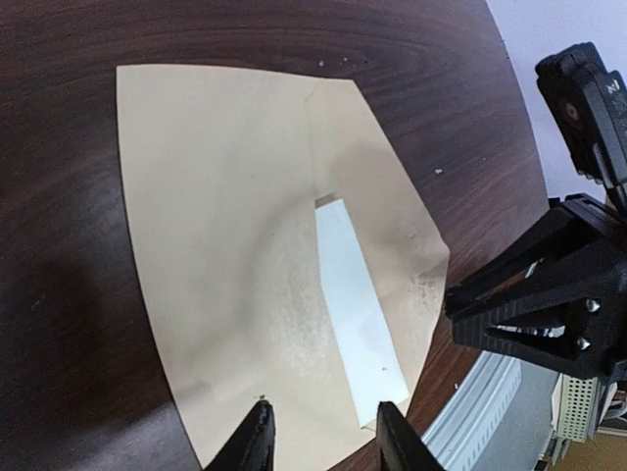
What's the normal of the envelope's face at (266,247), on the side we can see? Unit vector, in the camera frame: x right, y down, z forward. x=0.60, y=-0.06, z=-0.80
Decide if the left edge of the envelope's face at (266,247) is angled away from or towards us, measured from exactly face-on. towards
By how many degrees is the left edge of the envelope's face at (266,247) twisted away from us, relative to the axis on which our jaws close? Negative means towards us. -39
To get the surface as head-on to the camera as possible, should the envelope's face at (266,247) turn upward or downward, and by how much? turn it down by 2°
